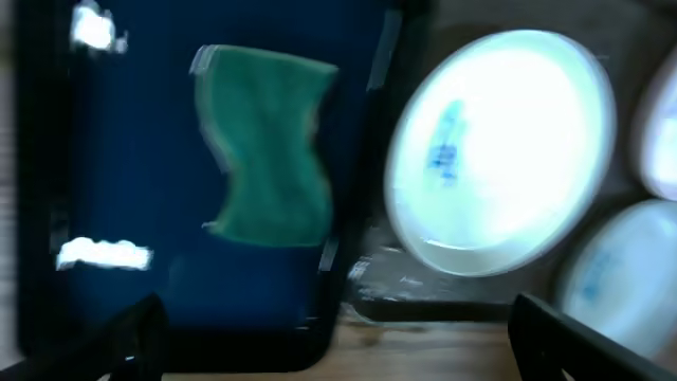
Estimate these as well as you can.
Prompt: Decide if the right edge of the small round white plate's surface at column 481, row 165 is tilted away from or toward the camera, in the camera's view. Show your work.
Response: Normal (right, down, forward): x=0.24, y=0.35, z=-0.91
Result: Away

